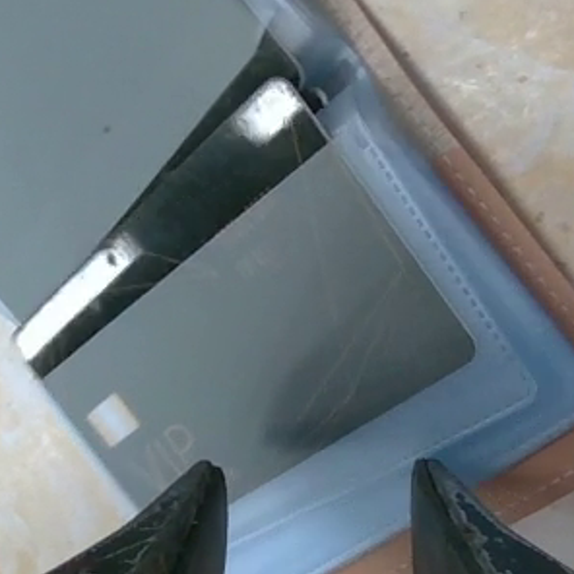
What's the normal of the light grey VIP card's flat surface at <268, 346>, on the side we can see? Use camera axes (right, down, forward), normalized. x=-0.41, y=0.30, z=-0.86
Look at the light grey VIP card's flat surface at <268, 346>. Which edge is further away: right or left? Left.
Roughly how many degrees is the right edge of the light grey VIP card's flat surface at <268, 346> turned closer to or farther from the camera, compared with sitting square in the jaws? 21 degrees closer.
